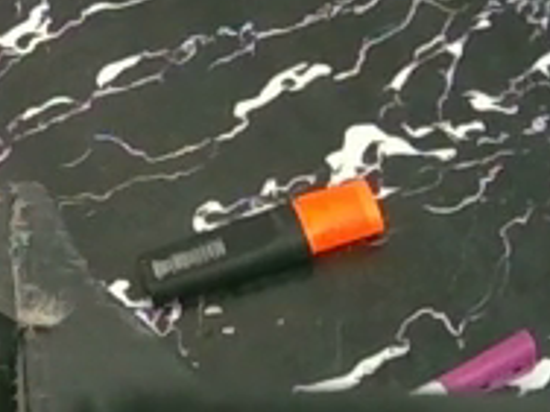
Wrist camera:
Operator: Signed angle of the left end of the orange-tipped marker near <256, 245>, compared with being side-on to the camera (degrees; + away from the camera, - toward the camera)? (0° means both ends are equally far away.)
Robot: -4
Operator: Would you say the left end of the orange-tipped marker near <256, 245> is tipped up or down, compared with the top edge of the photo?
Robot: down
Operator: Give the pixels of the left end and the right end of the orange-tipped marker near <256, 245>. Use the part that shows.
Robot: <138, 284> and <377, 206>
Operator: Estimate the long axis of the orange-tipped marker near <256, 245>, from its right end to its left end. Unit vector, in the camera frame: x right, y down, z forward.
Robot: (-0.94, 0.32, -0.09)
